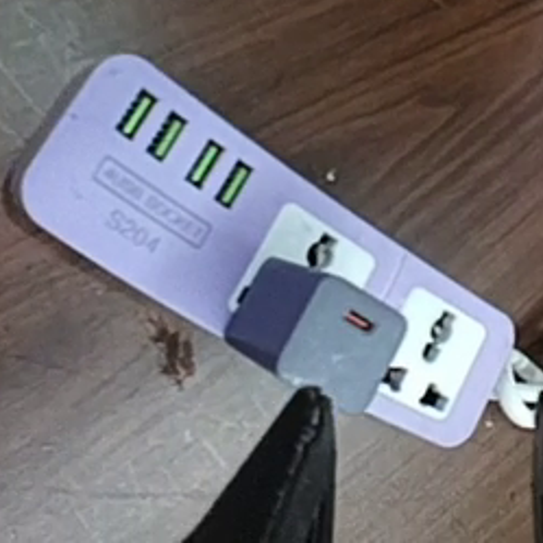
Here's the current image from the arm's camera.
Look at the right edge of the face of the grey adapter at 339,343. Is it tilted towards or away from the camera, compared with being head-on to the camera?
away from the camera

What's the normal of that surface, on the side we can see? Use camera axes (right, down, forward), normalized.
(0.41, 0.12, -0.90)

